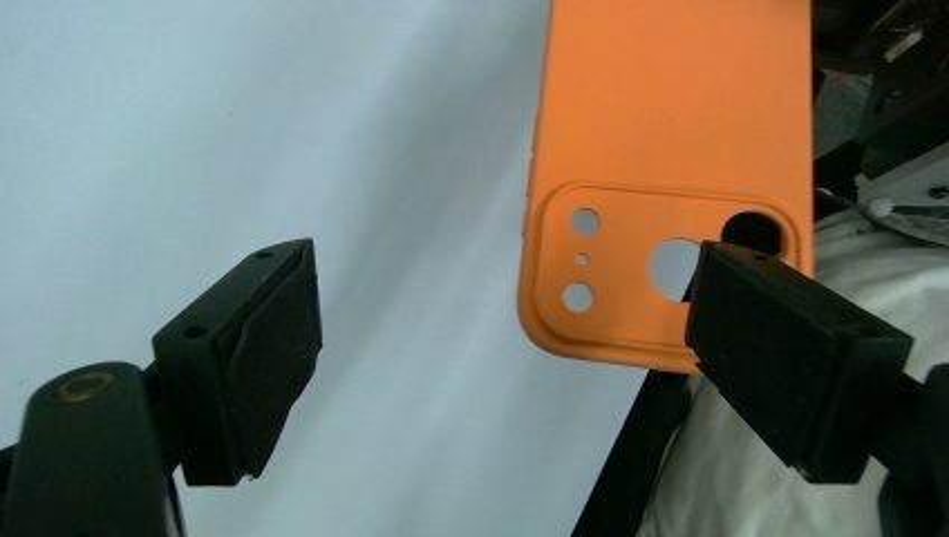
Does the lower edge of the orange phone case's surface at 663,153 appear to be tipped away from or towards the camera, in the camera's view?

towards

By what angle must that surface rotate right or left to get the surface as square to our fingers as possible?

turn it right by 6°

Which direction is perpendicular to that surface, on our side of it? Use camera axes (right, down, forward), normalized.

x=-0.08, y=-0.20, z=-0.98

